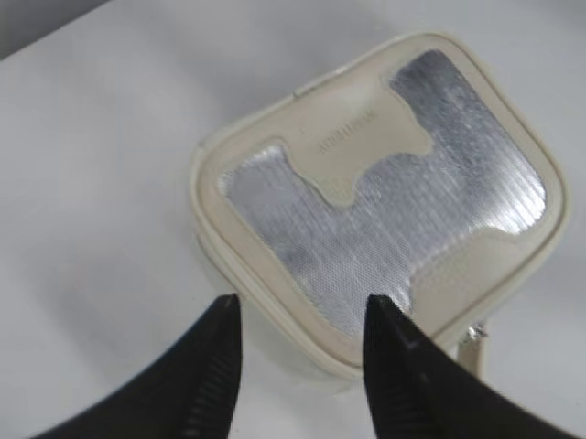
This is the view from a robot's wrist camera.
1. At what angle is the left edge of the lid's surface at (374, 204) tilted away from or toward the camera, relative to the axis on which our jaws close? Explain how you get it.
Normal (right, down, forward): (0.09, -0.31, -0.95)
Line between the fingertips: (1.00, 0.01, 0.00)
Result: 5° toward the camera
